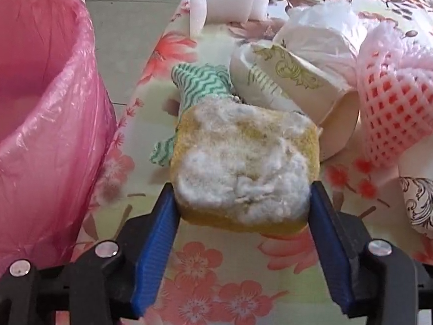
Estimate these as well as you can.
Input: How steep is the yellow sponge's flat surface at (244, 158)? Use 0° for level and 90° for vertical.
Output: 5°.
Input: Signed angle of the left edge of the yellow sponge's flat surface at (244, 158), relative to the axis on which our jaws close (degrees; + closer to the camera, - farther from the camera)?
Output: 5
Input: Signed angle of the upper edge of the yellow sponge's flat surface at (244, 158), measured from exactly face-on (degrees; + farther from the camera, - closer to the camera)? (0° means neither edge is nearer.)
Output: 29
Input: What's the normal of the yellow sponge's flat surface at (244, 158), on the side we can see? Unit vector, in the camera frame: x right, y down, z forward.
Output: (0.03, -0.46, -0.88)
